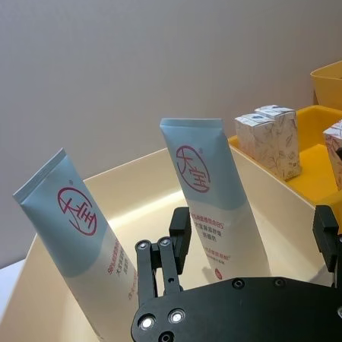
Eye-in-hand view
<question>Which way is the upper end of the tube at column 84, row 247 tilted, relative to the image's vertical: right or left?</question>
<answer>left</answer>
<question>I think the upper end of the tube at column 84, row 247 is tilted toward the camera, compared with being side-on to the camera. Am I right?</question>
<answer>yes</answer>
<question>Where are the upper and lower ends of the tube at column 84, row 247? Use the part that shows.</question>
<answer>column 39, row 157 and column 131, row 338</answer>
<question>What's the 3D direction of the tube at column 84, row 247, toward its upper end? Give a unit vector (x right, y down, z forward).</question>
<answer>[-0.36, -0.91, -0.19]</answer>
